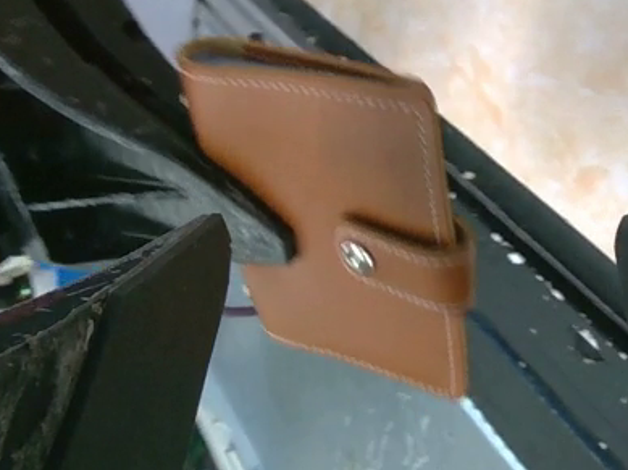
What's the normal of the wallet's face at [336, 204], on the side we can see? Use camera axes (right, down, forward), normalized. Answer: [-0.57, 0.58, -0.58]
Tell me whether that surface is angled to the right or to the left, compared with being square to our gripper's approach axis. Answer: To the left.
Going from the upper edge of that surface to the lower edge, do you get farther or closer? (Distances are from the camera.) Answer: Farther.
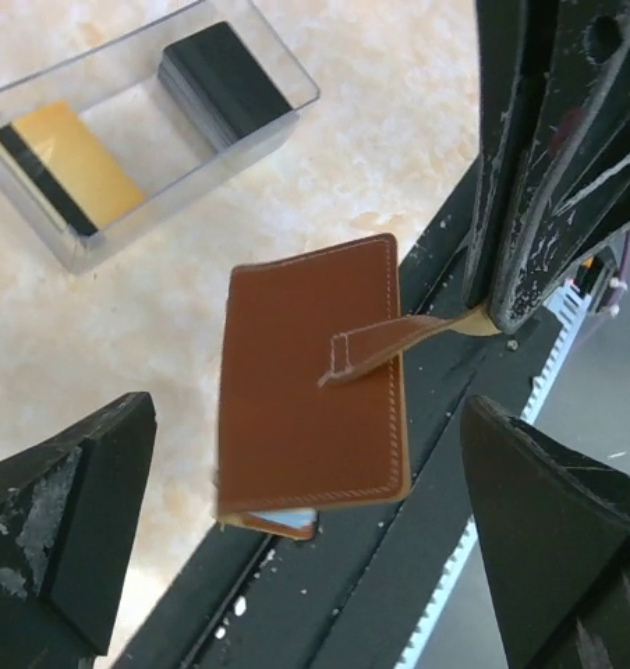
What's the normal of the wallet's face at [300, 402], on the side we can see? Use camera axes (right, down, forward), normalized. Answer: [-0.40, -0.44, -0.80]
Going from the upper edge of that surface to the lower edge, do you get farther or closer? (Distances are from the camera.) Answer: Closer.
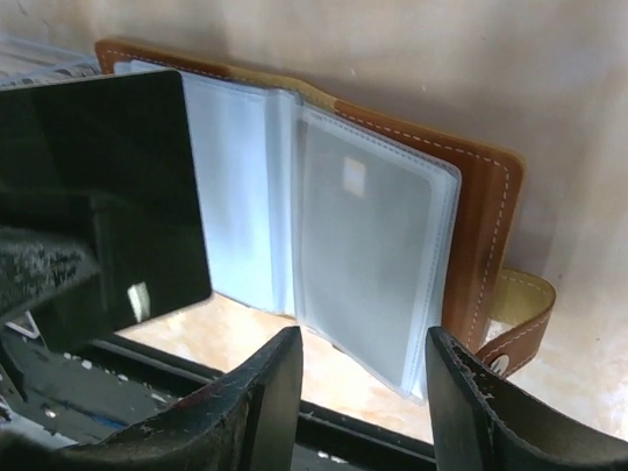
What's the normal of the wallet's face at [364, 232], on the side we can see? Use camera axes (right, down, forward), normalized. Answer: [-0.73, 0.38, -0.57]
